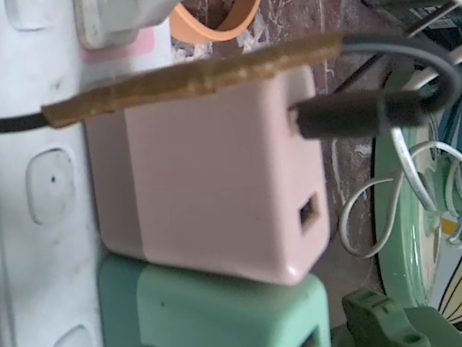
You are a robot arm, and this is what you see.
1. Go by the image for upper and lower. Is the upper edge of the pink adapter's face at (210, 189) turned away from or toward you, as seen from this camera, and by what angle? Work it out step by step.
Normal (right, down, forward): (-0.33, 0.30, -0.89)
Result: Toward by 21 degrees
